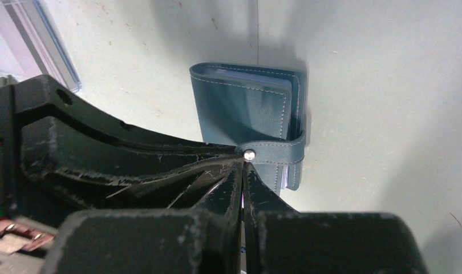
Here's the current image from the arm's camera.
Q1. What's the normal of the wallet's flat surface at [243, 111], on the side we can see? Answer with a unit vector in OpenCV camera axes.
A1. (-0.44, 0.52, -0.73)

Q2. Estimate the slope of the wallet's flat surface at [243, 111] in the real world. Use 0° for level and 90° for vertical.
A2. 4°.

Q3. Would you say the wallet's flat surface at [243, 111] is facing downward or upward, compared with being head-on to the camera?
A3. Down.

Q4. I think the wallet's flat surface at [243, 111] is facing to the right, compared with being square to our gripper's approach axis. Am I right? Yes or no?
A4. No.

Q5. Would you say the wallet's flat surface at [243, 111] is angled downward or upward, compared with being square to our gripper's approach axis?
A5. Up.

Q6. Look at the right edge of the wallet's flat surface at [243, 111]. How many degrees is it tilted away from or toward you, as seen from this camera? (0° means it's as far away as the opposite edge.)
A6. Toward by 27°.

